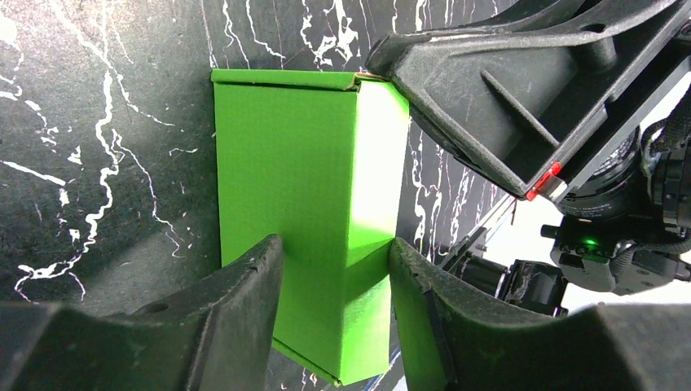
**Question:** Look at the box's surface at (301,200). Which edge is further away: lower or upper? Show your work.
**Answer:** Normal (right, down, forward): [-0.62, 0.19, -0.76]
Result: lower

